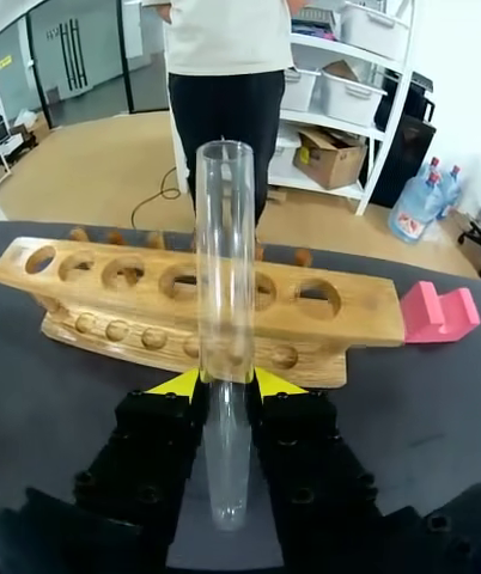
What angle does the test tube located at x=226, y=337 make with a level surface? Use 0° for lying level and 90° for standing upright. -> 29°.
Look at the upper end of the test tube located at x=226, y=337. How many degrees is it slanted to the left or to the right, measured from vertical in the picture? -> 0°.
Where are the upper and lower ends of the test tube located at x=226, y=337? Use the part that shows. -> x=228, y=140 and x=228, y=530
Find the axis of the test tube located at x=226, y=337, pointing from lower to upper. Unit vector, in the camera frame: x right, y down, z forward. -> [0.00, -1.00, 0.09]
